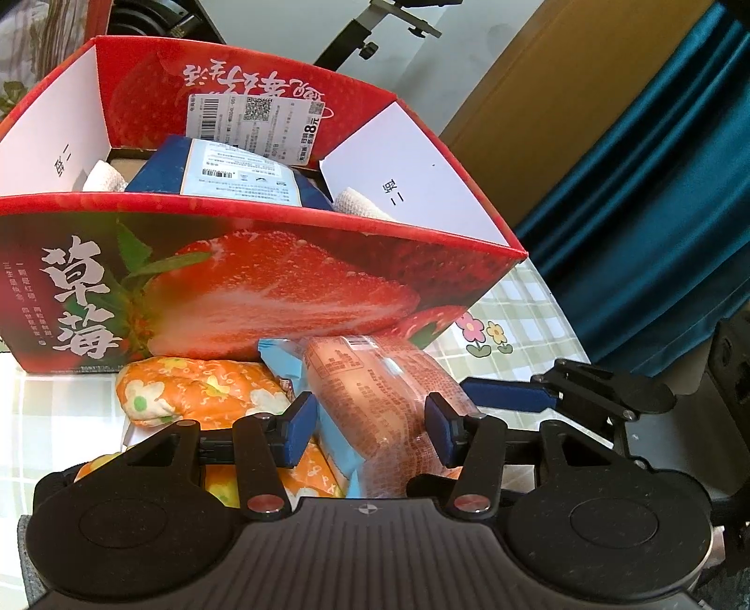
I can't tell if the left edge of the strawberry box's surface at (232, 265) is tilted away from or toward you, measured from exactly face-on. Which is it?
toward me
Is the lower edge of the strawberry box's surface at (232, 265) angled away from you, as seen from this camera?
yes
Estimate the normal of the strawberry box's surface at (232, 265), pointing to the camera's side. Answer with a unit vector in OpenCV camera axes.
(0.33, 0.81, -0.49)
